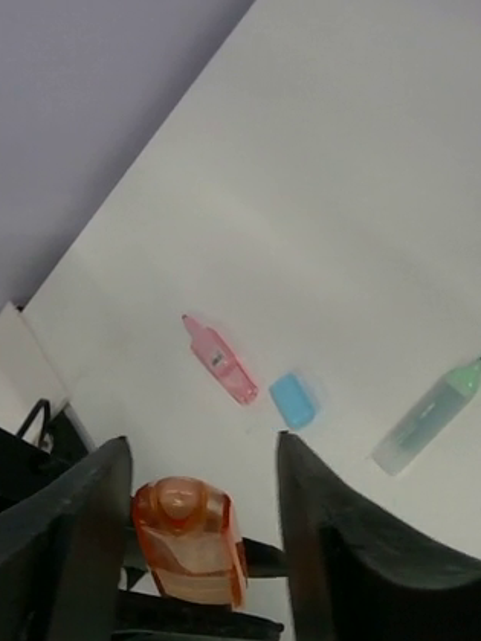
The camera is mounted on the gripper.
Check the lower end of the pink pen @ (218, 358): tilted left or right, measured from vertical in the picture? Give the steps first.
Ends: lower (252, 401); upper (183, 315)
Result: right

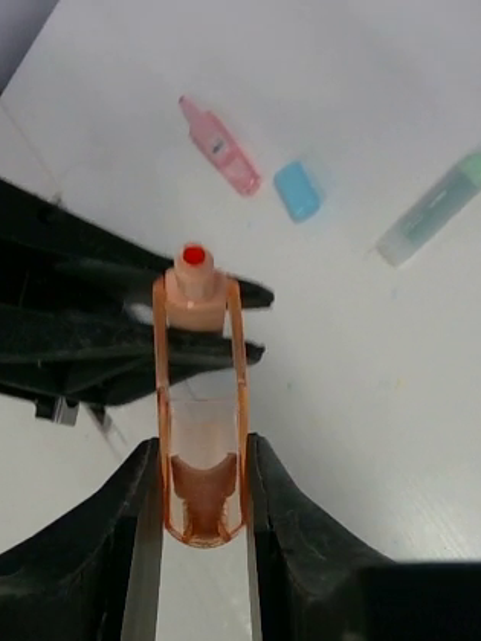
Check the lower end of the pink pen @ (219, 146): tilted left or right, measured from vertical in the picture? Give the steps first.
Ends: lower (255, 191); upper (181, 98)
Result: right

